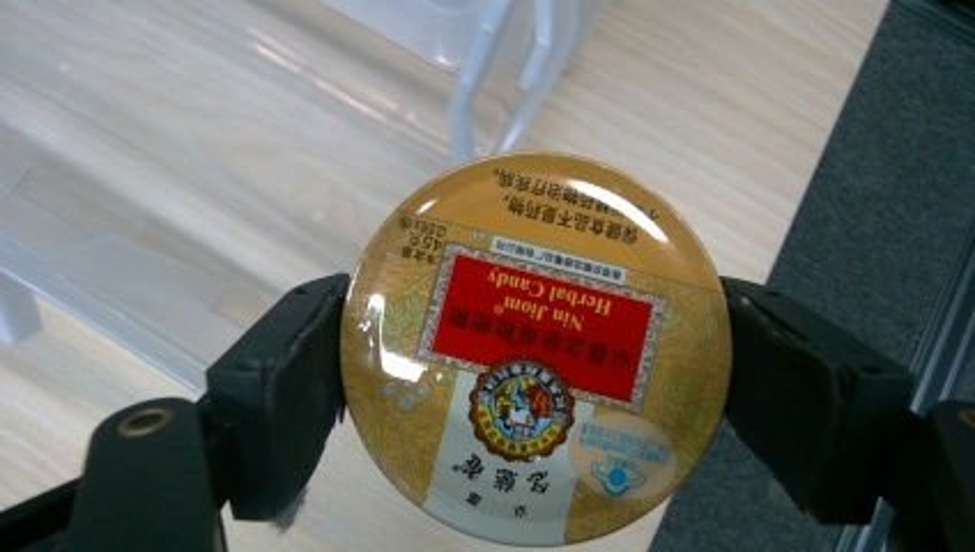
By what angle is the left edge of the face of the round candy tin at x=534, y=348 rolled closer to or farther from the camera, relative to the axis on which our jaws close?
Farther from the camera by 1 degree
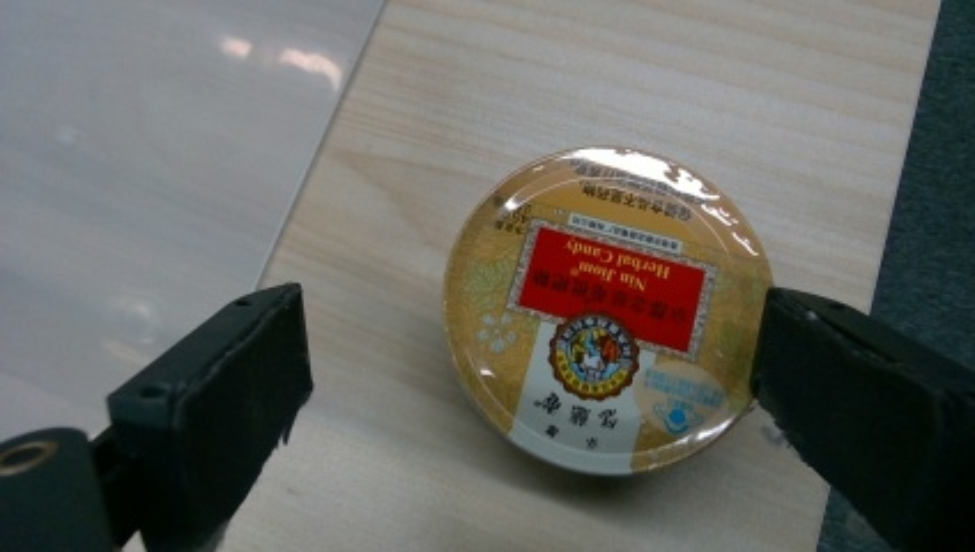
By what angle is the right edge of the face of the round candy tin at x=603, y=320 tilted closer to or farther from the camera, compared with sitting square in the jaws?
Closer to the camera by 4 degrees
